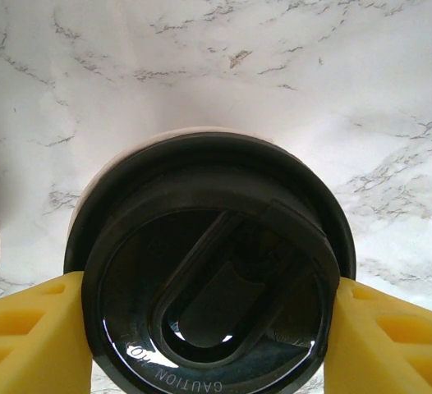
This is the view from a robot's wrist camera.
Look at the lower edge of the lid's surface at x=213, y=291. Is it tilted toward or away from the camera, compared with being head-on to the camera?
Away from the camera

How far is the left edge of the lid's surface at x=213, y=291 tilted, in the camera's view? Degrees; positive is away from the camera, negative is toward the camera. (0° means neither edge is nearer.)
0

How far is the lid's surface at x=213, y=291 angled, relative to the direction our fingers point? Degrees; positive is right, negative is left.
0

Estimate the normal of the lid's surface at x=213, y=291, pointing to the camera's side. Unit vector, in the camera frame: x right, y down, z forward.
[0.01, 0.25, -0.97]

